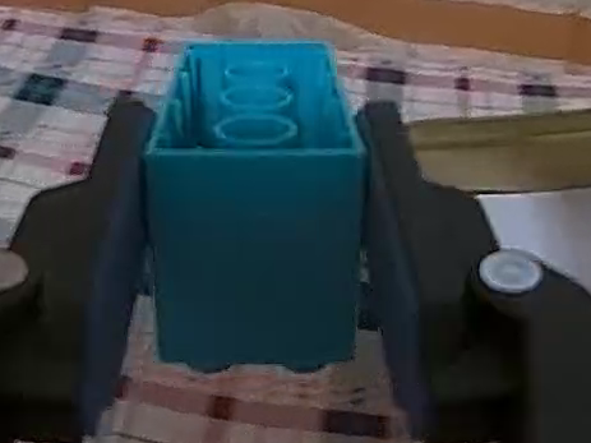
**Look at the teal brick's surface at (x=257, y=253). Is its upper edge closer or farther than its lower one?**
Closer.

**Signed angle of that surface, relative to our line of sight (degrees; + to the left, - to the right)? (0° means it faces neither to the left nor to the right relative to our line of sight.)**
-1

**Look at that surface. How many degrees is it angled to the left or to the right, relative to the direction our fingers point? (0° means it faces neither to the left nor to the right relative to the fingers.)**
0°.

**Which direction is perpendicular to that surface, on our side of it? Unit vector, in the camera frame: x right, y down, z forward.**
[0.06, 0.56, -0.82]

